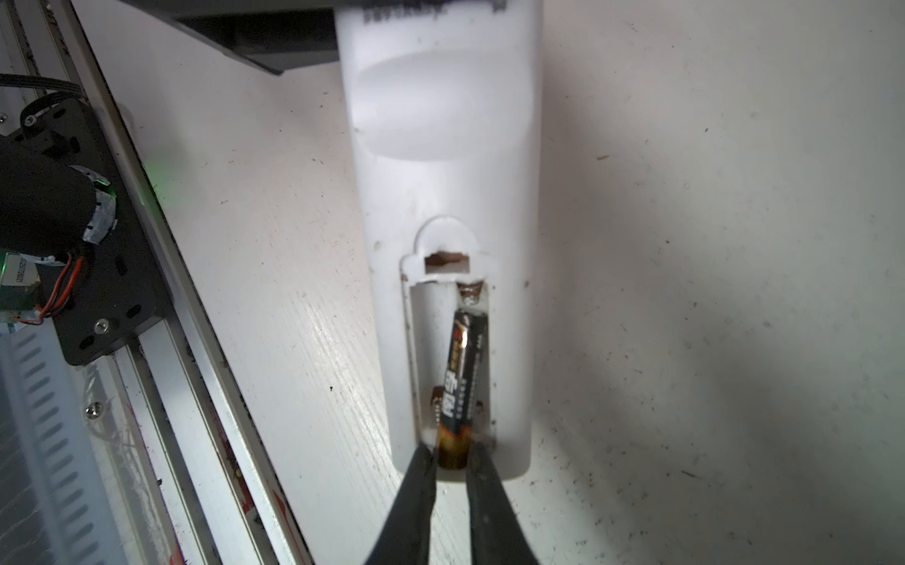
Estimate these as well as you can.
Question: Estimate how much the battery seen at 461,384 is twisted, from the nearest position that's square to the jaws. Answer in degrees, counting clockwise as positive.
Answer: 8

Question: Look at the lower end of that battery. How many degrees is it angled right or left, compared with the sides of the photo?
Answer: Left by 8°.

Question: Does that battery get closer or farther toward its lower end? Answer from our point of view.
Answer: Farther.

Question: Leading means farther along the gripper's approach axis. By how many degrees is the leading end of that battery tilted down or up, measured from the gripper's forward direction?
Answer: Up by 70°.

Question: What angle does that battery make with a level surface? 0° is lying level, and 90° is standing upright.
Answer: 18°.

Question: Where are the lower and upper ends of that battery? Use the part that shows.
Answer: 449,469 and 471,310

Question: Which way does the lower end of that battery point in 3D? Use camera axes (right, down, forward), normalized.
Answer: (-0.13, 0.98, 0.13)

